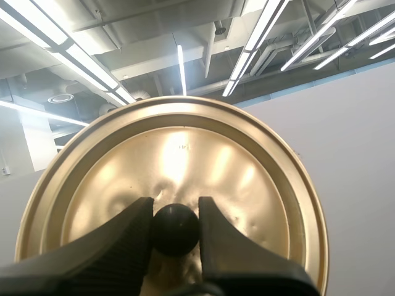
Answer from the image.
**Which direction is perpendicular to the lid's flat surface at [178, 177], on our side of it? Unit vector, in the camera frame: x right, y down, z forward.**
[0.03, -0.25, -0.97]

